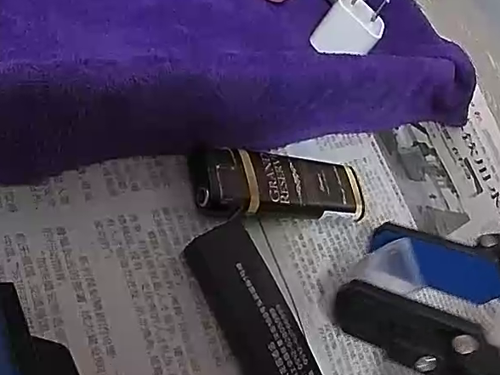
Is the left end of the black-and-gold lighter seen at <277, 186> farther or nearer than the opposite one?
nearer

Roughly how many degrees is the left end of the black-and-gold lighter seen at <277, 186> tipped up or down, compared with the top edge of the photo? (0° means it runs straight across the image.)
up by 5 degrees

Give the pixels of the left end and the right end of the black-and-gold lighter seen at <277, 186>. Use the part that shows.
<185, 179> and <367, 194>

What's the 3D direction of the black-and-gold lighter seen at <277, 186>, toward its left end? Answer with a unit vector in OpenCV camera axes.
[-0.78, -0.06, -0.62]

